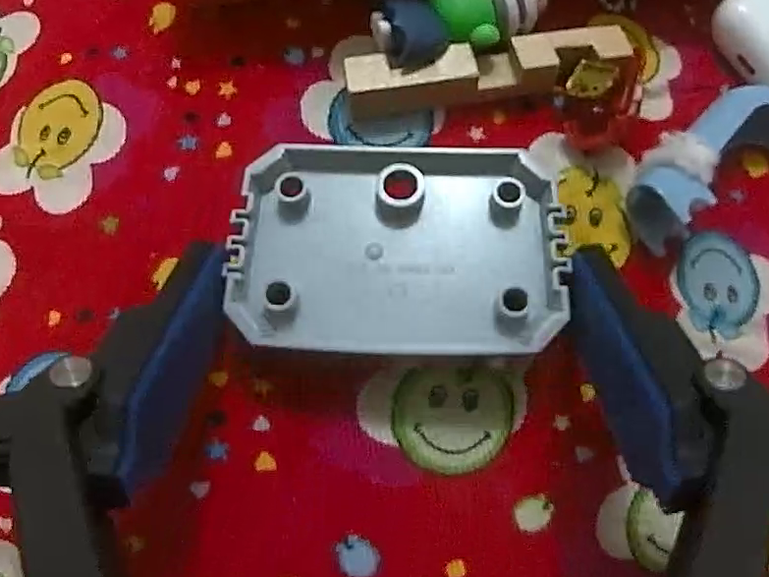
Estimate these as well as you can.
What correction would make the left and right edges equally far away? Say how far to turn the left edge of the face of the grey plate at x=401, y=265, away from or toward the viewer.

0°.

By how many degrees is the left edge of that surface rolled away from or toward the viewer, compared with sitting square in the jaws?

Away from the viewer by 2°.

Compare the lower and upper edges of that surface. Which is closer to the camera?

The lower edge.

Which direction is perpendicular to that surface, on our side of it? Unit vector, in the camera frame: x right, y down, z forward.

x=-0.03, y=-0.28, z=-0.96

